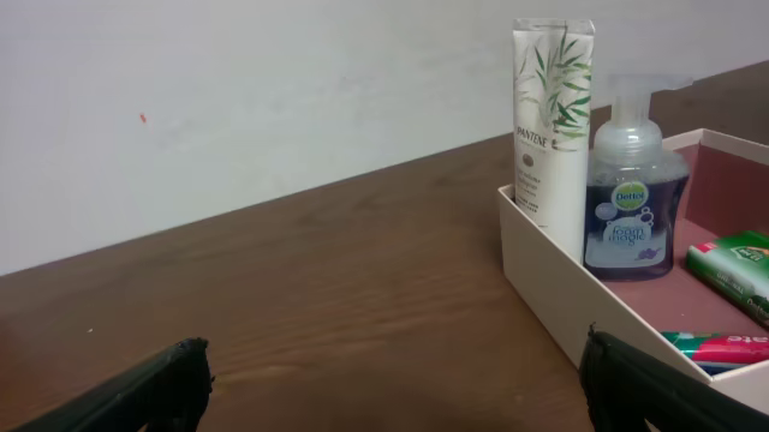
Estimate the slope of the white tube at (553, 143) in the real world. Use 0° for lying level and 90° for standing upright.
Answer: 83 deg
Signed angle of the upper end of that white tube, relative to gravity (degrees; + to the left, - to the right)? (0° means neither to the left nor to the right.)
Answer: 1
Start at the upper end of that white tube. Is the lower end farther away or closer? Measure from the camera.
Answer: farther away
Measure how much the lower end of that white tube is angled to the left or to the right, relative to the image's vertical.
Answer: 1 deg right
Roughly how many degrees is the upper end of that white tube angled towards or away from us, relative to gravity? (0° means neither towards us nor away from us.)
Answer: 6 deg away
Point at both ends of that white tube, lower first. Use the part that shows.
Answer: (554, 262) and (550, 13)
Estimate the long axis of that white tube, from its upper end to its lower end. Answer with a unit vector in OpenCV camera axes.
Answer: x=0.19, y=0.89, z=0.40
